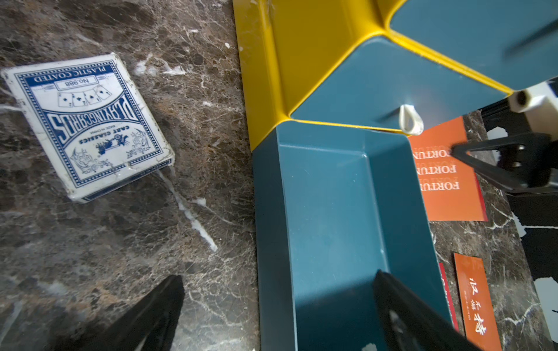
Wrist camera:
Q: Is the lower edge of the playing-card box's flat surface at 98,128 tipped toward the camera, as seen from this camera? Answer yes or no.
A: yes
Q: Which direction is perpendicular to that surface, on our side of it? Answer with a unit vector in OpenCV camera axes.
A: [0.46, -0.24, -0.85]
